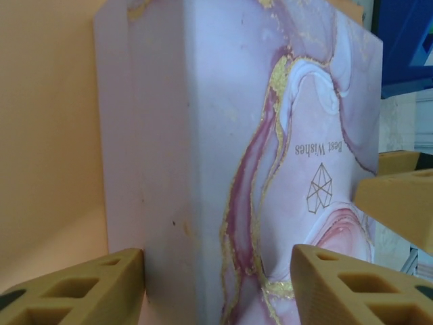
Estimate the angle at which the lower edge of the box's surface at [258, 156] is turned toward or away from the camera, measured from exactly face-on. Away from the camera by 4 degrees
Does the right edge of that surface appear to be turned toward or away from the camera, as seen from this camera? Away from the camera
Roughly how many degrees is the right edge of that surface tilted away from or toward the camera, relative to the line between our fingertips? Away from the camera by 42 degrees
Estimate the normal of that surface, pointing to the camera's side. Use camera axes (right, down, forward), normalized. x=0.68, y=0.06, z=-0.73
